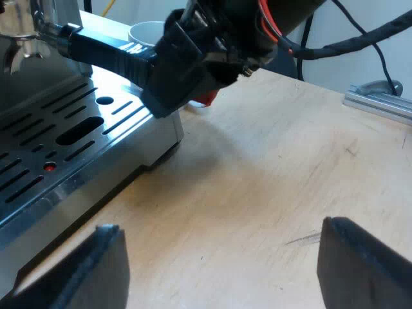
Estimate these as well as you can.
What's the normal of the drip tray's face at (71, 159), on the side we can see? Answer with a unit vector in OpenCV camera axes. x=0.09, y=-0.78, z=-0.62
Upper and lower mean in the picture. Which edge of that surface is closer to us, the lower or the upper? lower
